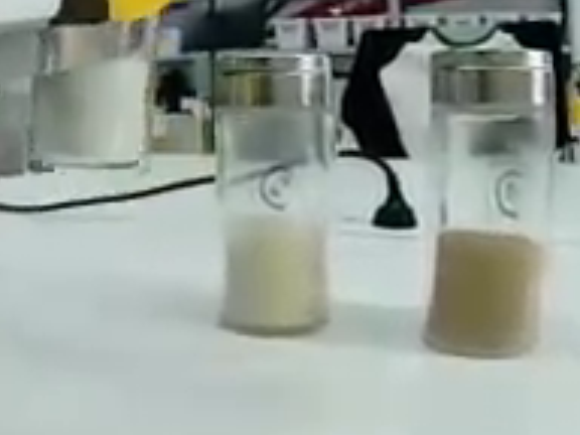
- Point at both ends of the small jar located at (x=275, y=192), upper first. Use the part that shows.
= (x=275, y=51) and (x=271, y=334)
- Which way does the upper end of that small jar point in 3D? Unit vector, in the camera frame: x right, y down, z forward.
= x=0.02, y=-0.98, z=-0.17
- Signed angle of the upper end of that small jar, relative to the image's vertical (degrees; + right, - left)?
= 1
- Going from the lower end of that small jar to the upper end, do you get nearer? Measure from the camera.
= Yes.
